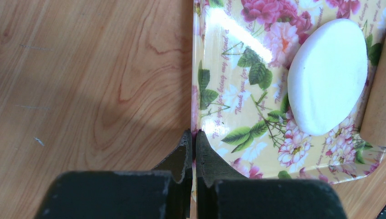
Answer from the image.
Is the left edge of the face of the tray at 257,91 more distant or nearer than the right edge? nearer
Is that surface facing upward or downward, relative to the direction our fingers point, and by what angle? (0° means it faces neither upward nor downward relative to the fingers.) 32 deg up
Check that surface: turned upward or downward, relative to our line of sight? down
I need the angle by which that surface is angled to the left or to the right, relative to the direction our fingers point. 18 deg right
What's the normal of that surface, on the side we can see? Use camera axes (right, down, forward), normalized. [0.26, 0.30, -0.92]
